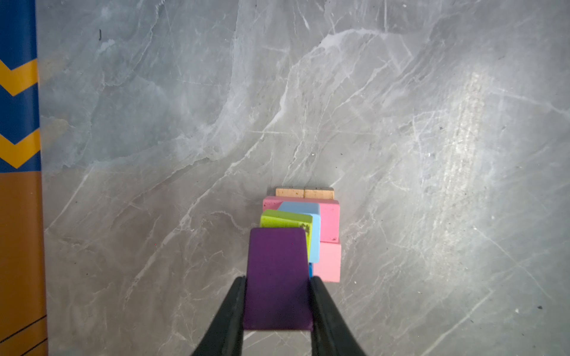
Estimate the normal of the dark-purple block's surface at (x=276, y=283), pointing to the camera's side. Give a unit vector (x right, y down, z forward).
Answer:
(-0.03, -0.55, -0.83)
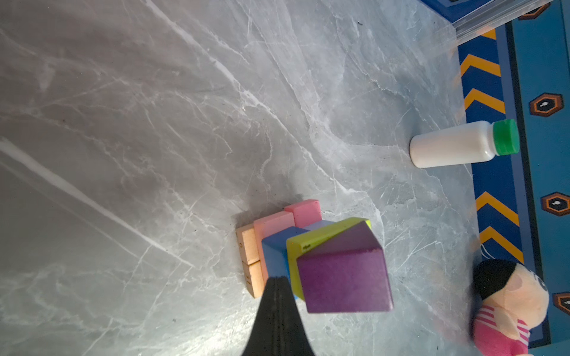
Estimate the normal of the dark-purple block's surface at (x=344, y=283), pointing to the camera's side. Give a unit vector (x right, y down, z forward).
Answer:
(-0.21, 0.09, -0.97)
